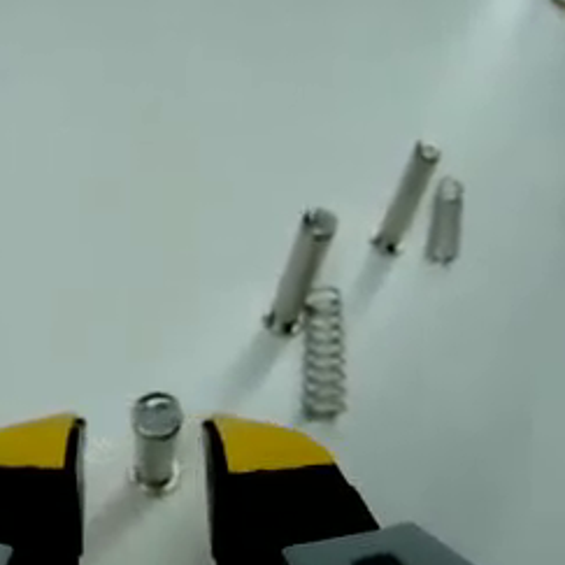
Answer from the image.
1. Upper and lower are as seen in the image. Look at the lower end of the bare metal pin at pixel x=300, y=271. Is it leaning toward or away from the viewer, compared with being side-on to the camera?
Away.
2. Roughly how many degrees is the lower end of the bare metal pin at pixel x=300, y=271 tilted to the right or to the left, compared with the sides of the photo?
Left by 21 deg.
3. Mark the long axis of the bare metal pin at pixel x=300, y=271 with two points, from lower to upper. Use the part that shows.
x=276, y=333 and x=323, y=208
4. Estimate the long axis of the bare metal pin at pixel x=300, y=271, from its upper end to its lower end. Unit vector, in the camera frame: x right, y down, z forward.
(-0.21, 0.61, 0.76)
